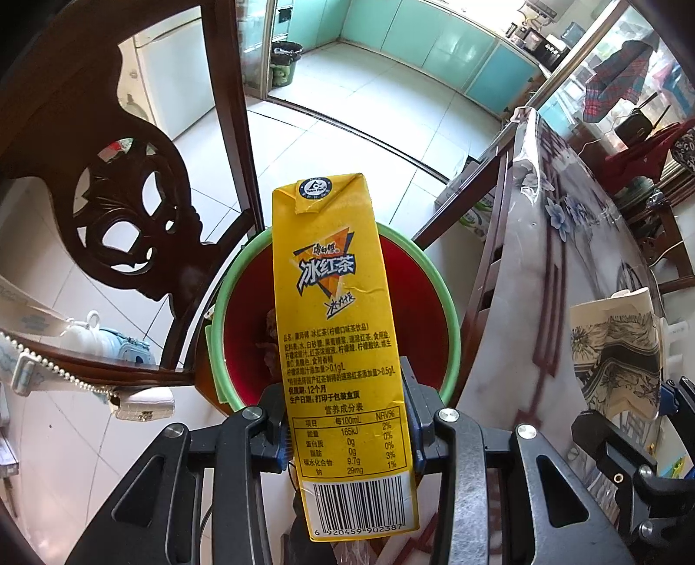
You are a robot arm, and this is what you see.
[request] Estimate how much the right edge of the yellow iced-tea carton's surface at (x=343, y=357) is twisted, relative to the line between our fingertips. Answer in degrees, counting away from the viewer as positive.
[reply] -3
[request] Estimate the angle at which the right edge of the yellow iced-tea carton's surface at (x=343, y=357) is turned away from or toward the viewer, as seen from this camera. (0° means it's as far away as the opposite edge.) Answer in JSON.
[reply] {"direction": "toward", "degrees": 4}
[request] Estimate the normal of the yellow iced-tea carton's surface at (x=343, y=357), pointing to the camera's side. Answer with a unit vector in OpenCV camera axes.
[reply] (-0.05, -0.29, -0.96)
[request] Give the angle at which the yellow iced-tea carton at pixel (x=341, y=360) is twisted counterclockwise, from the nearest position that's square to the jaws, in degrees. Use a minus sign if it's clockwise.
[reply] 9
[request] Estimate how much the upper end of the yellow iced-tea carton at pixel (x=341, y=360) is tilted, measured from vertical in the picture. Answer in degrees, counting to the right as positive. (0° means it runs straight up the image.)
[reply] -8
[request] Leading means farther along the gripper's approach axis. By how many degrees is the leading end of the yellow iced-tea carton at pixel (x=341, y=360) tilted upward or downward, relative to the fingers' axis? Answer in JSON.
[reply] {"direction": "up", "degrees": 60}
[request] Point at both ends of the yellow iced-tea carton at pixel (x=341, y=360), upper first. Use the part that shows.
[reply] (x=318, y=177) and (x=369, y=539)
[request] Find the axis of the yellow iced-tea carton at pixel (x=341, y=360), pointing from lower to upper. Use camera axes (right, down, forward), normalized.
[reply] (-0.14, -0.95, 0.29)
